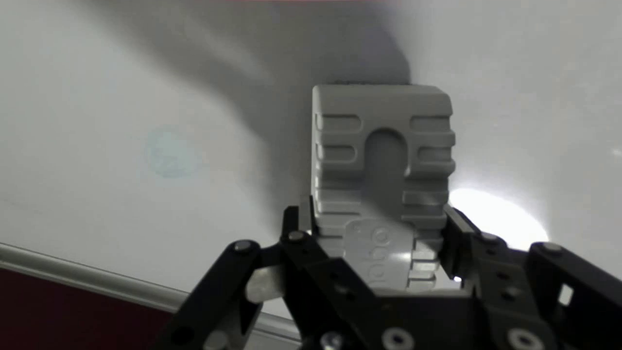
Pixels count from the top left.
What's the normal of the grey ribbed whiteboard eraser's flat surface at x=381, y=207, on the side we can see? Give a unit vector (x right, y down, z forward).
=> x=0.04, y=0.22, z=-0.97
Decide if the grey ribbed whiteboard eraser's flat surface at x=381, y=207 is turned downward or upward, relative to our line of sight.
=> Downward.
